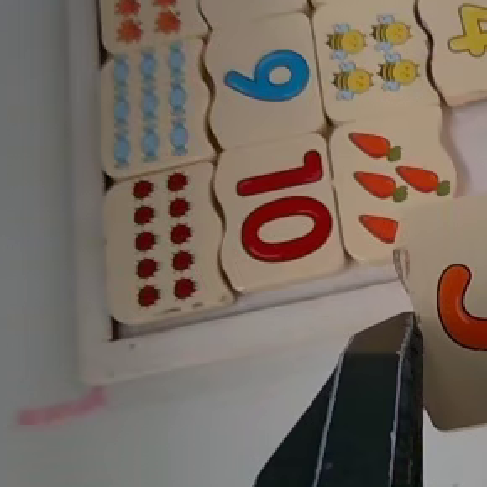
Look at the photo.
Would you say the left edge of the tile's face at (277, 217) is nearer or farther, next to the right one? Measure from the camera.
Farther.

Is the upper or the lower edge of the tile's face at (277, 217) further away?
Upper.

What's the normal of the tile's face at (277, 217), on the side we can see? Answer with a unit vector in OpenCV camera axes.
(-0.33, -0.33, -0.88)

